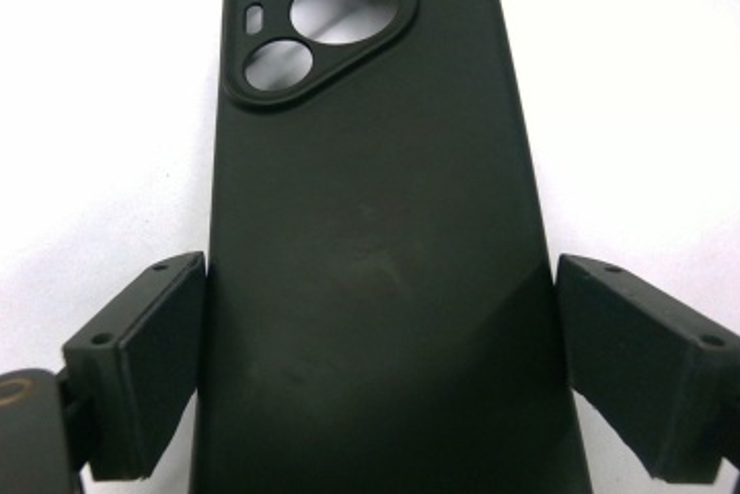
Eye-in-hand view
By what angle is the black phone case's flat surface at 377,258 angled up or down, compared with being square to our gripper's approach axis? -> 35° up
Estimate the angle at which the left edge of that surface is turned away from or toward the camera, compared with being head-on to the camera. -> 2° toward the camera
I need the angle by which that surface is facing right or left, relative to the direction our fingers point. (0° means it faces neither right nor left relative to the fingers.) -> 3° left
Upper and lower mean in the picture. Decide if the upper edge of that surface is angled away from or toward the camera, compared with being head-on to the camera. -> away from the camera
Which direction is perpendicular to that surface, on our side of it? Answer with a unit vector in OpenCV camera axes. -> x=0.01, y=-0.31, z=-0.95
